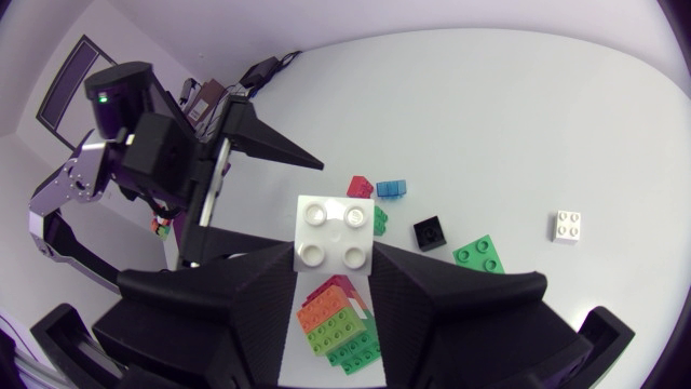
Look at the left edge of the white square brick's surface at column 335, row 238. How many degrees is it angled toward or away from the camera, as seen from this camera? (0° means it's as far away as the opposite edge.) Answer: Toward by 2 degrees
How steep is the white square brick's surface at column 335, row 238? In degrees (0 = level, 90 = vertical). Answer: 44 degrees
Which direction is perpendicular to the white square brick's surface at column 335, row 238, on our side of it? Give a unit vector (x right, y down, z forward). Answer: x=0.08, y=-0.09, z=-0.99
